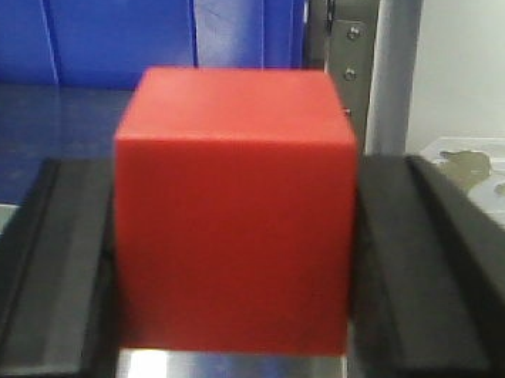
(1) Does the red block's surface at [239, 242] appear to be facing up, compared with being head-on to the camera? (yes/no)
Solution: No
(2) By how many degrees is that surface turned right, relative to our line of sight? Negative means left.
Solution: 6
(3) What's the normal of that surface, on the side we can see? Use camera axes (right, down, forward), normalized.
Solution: [0.10, 0.59, -0.80]
